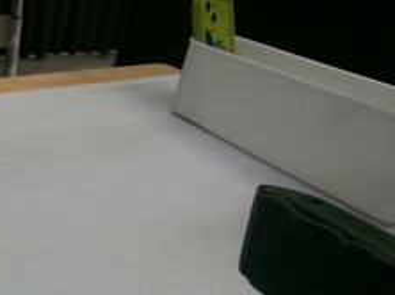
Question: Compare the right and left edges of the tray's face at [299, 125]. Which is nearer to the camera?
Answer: Right

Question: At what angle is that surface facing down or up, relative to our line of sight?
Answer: 12° down

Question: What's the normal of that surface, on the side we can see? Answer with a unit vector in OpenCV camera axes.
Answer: [-0.56, 0.23, -0.80]

